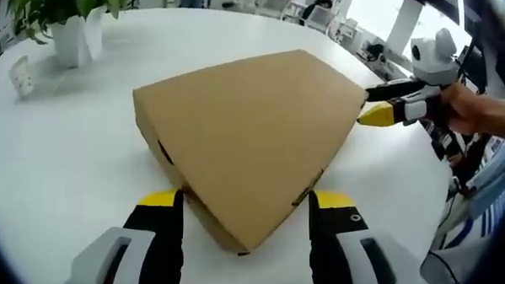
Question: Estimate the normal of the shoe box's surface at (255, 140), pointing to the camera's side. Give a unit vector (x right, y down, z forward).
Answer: x=0.26, y=-0.56, z=-0.79

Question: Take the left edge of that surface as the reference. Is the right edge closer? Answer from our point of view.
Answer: no

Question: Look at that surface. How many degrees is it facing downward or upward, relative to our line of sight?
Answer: 36° upward

